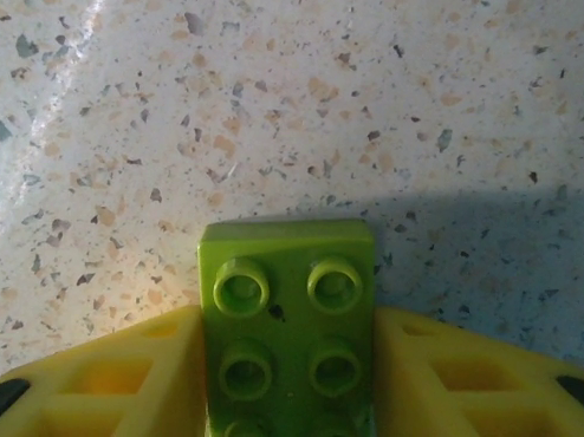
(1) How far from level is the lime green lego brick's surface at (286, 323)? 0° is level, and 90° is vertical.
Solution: 3°
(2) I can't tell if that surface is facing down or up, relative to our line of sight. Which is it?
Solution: down
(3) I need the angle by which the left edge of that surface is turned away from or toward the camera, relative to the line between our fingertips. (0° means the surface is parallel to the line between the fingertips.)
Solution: toward by 1°
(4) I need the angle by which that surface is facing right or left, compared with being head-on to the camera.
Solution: right by 1°
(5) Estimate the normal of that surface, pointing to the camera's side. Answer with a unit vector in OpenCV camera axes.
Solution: (0.03, 0.25, -0.97)
